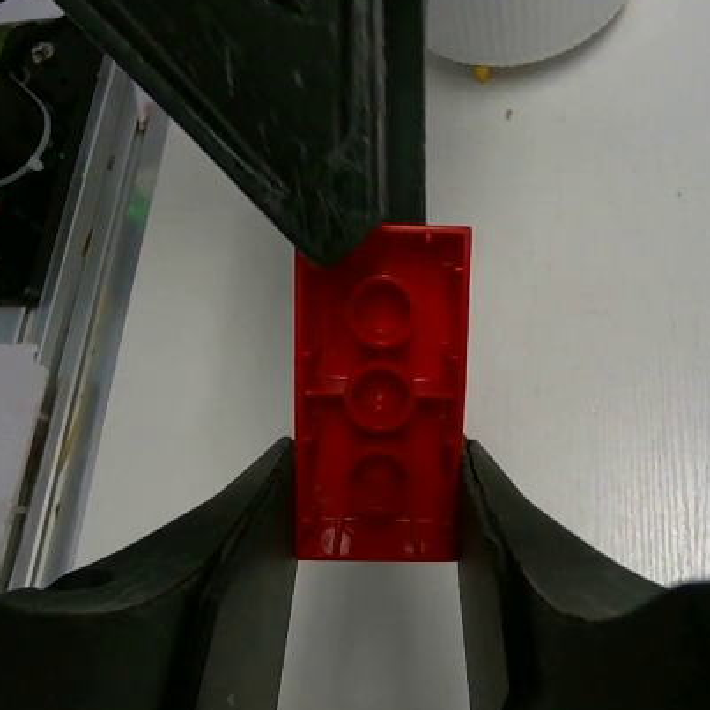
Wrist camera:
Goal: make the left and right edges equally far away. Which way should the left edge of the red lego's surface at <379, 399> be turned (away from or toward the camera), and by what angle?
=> Turn it away from the camera by 2 deg.
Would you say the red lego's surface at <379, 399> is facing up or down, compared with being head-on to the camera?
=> Down.
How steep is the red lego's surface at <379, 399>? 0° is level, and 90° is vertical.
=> 29 deg.
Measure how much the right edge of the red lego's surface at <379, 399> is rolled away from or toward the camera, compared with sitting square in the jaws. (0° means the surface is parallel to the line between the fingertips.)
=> Away by 5 deg.
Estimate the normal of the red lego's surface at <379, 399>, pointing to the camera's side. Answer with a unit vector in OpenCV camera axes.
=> (0.00, 0.09, -1.00)
